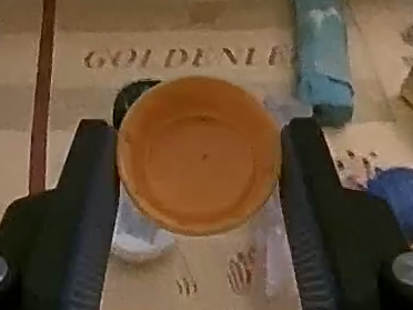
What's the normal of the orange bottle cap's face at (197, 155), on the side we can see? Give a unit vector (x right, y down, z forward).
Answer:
[-0.03, -0.21, -0.98]
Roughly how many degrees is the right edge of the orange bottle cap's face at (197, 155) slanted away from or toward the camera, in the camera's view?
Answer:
Toward by 2 deg.
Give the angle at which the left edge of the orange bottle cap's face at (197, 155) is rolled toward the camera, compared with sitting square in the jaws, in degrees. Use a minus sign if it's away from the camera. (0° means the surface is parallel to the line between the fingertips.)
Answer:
-3
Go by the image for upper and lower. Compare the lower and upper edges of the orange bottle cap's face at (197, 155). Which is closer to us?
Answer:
Lower.
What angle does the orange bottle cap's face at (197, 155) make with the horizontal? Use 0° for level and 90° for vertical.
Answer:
22 deg.
